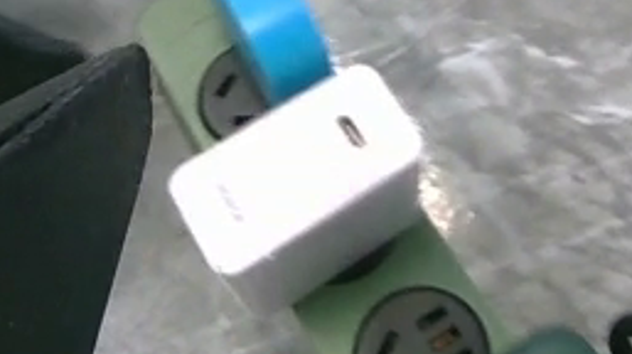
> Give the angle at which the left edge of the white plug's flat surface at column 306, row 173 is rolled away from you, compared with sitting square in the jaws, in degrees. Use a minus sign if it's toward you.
-9
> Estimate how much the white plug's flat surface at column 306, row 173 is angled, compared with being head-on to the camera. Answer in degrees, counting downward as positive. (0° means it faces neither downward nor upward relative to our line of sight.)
-9
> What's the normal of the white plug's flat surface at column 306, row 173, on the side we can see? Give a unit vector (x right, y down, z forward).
x=0.01, y=-0.15, z=-0.99
